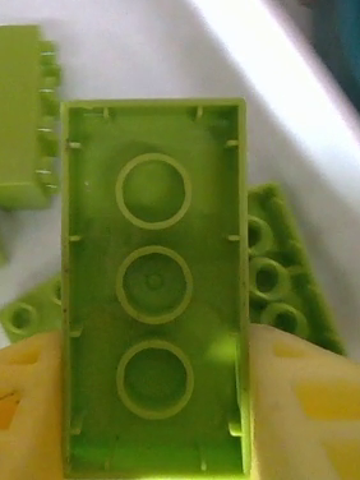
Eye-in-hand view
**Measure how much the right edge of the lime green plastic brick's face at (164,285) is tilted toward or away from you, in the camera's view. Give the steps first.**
Normal (right, down, forward): [0.04, 0.00, -1.00]
Result: 1 deg away

